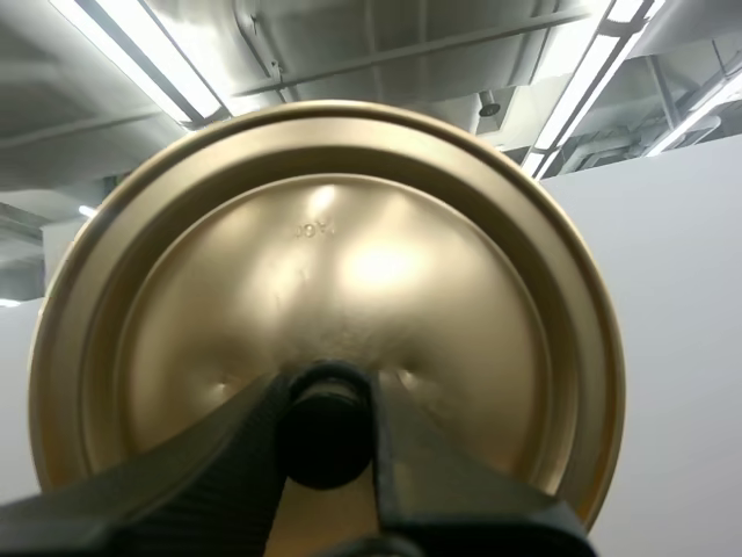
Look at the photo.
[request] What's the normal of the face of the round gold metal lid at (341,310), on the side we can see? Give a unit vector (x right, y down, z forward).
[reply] (0.05, -0.06, -1.00)
